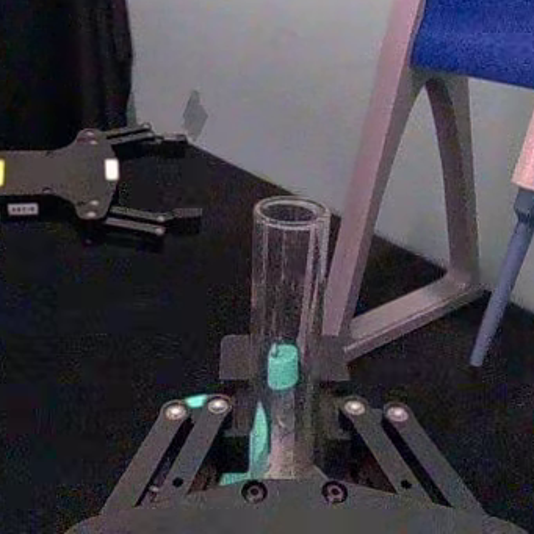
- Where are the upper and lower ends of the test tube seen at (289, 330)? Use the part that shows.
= (293, 198) and (284, 477)
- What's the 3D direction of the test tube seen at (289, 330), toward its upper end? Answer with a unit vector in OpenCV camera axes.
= [0.02, -0.92, -0.39]
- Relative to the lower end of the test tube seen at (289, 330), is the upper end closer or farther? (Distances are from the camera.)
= Closer.
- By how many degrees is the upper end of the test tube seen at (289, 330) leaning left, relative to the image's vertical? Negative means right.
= -2
